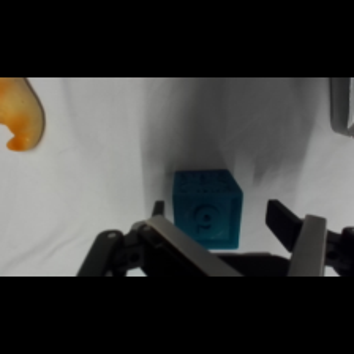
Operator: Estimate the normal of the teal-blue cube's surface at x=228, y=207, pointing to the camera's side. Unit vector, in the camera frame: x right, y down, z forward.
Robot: x=-0.03, y=0.32, z=-0.95
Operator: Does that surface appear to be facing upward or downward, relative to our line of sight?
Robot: Downward
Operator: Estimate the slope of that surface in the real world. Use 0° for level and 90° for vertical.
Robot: 2°
